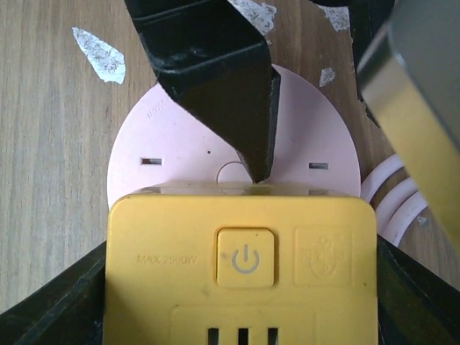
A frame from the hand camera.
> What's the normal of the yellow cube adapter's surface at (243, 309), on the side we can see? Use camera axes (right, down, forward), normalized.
(0.01, -0.02, -1.00)
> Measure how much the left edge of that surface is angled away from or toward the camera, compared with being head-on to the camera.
3 degrees toward
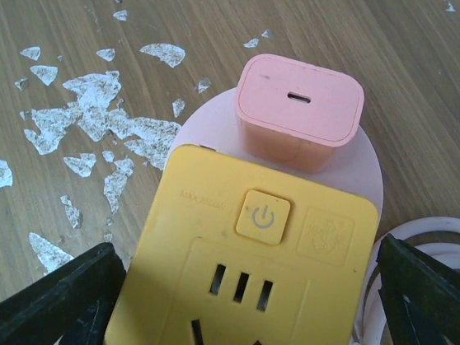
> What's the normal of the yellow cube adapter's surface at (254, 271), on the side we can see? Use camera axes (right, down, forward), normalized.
(-0.08, -0.14, -0.99)
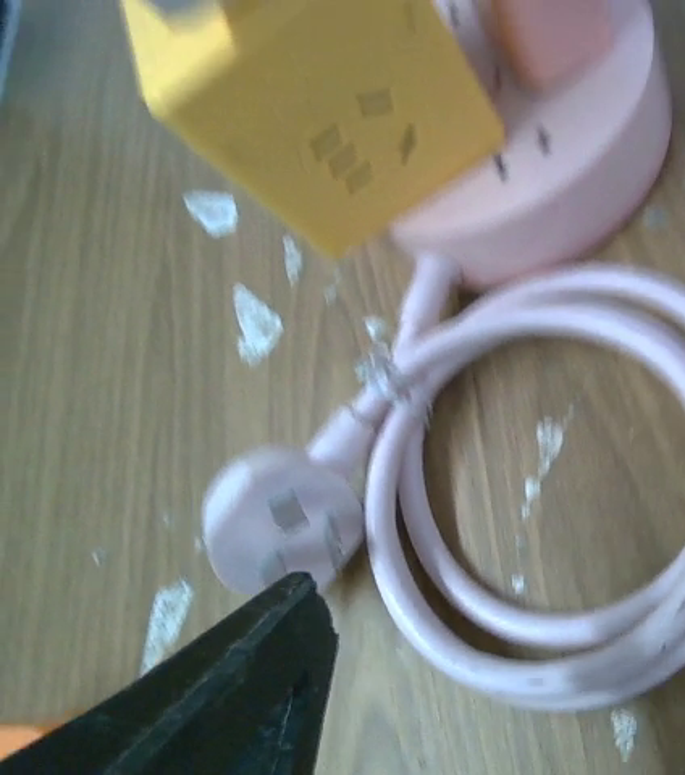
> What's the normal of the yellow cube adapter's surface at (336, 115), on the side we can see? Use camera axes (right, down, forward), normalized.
(0.32, 0.71, -0.62)
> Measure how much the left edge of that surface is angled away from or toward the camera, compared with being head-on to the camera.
19 degrees toward
